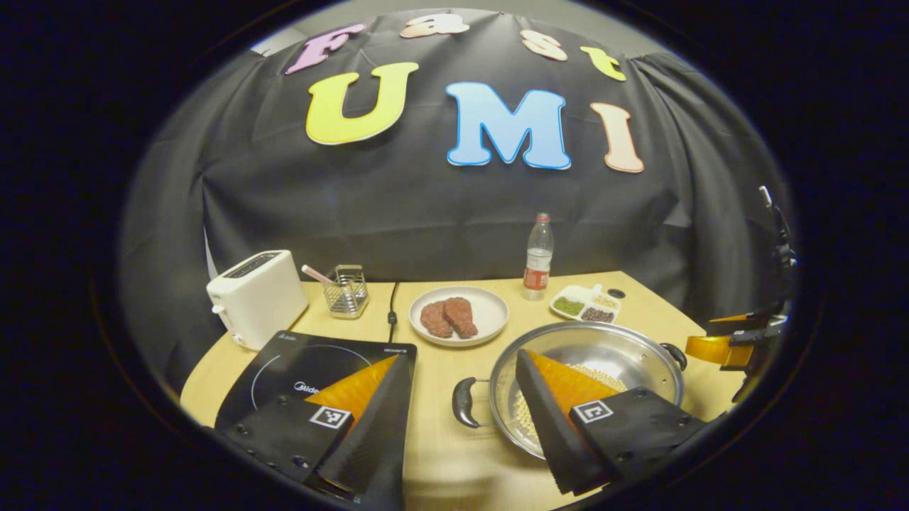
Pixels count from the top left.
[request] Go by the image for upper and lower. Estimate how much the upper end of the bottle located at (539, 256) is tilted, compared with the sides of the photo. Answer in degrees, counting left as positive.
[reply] -7
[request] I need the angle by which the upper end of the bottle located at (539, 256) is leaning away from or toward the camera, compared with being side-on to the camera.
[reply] 8 degrees toward
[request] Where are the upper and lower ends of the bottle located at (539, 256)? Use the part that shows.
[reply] (543, 212) and (532, 300)
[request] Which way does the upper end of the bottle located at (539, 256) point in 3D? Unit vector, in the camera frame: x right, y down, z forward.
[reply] (0.06, -0.99, -0.15)
